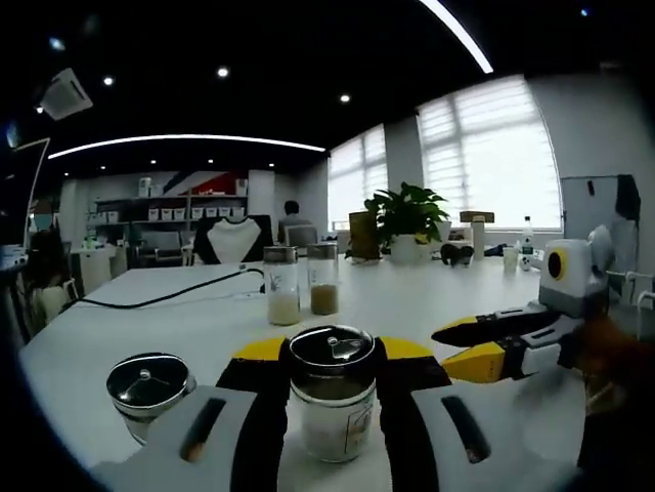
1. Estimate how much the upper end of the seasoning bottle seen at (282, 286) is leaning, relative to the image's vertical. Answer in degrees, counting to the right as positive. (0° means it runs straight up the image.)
-5
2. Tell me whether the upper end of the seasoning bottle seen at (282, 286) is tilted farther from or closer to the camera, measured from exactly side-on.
Closer.
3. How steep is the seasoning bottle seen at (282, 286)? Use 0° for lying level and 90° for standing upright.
89 degrees.
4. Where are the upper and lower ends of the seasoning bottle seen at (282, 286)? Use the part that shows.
(279, 246) and (286, 325)
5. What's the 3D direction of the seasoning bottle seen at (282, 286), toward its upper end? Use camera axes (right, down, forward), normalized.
[-0.03, -1.00, -0.08]
